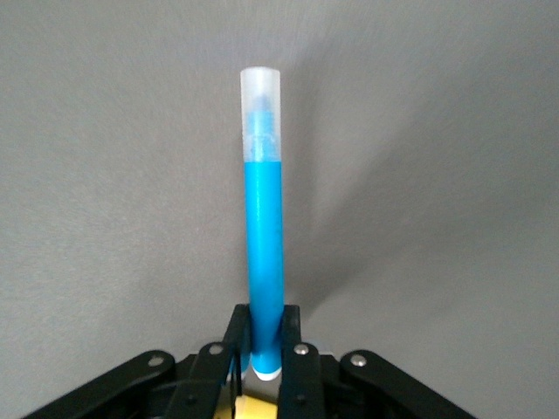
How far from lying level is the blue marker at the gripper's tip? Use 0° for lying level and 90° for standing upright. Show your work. Ends: upper (260, 67); lower (267, 380)
Axis, lower to upper (right, down, forward): [-0.02, -0.99, -0.15]
Up: [0.06, 0.18, -0.98]
Result: 2 deg.
